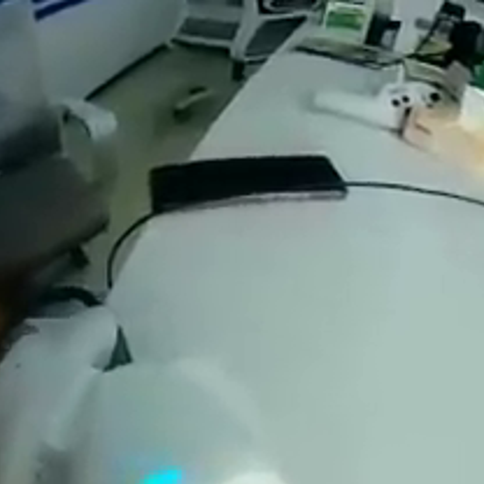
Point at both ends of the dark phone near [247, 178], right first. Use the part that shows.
[345, 175] and [150, 191]
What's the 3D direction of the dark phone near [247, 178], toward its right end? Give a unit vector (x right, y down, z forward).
(0.98, -0.11, 0.19)
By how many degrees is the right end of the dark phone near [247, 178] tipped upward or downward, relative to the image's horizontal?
5 deg up
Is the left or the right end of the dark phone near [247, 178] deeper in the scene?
right
